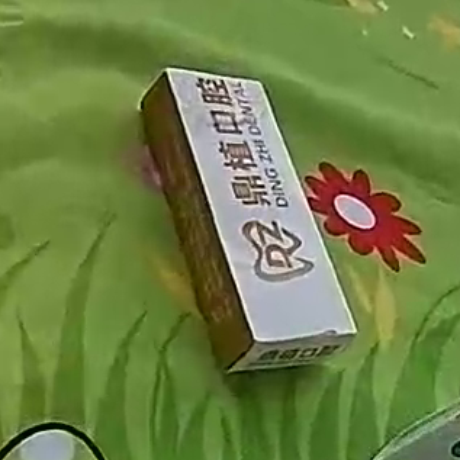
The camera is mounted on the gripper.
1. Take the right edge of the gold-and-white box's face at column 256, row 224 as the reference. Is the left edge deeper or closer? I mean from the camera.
Closer
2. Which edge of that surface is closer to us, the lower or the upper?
Lower
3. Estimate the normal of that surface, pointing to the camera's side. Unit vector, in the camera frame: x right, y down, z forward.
[0.44, -0.53, -0.73]
